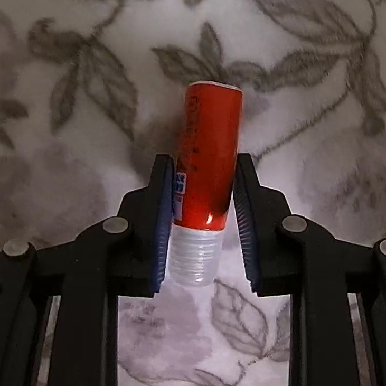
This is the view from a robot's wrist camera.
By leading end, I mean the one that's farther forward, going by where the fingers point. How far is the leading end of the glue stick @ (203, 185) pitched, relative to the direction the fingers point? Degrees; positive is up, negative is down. 71
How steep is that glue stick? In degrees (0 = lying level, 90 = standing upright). 3 degrees
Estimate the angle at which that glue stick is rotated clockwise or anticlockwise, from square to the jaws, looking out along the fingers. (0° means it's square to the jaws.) clockwise by 7 degrees
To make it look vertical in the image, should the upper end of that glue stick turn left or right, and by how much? turn it left by 7 degrees
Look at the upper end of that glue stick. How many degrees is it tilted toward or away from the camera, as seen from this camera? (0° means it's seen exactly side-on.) toward the camera by 16 degrees
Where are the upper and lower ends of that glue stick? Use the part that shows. (215, 81) and (190, 288)
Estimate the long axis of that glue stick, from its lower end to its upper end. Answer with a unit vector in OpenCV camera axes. [0.11, -0.96, -0.27]
